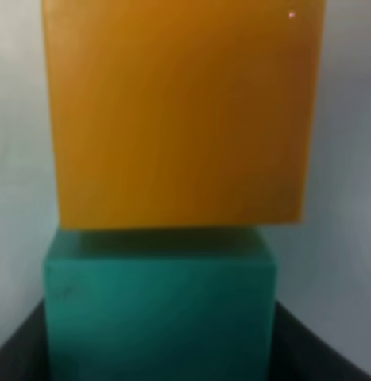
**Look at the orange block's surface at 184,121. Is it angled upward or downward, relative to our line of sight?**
down

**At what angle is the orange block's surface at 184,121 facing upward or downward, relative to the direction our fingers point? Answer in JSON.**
{"direction": "up", "degrees": 1}

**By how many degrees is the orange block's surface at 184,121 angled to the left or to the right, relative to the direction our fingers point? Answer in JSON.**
{"direction": "left", "degrees": 1}

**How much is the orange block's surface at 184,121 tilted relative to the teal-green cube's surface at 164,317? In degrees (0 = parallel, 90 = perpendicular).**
6 deg

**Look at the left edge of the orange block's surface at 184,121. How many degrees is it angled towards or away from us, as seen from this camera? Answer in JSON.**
{"direction": "towards", "degrees": 6}

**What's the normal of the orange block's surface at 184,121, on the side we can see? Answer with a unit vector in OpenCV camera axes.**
x=0.11, y=0.37, z=-0.92

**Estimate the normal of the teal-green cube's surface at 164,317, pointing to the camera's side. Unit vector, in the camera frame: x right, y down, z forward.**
x=0.12, y=0.28, z=-0.95

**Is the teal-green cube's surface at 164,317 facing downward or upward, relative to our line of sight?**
down

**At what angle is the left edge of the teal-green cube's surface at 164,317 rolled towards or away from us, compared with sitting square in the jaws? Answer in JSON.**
{"direction": "away", "degrees": 1}

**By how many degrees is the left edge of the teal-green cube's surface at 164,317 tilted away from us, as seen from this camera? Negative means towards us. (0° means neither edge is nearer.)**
-5

